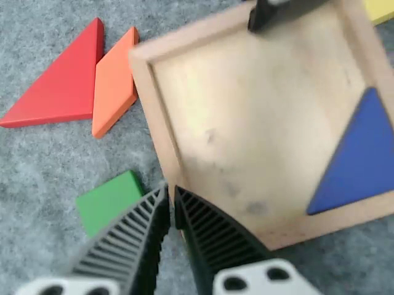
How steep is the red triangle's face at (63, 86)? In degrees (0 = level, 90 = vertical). 3°.
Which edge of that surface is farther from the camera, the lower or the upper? The upper edge.
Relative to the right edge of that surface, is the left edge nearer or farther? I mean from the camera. Farther.
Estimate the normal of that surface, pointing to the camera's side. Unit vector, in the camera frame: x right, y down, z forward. x=-0.20, y=-0.23, z=-0.95
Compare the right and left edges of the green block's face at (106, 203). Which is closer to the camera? The right edge.
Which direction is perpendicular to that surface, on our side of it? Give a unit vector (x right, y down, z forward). x=-0.17, y=-0.21, z=-0.96
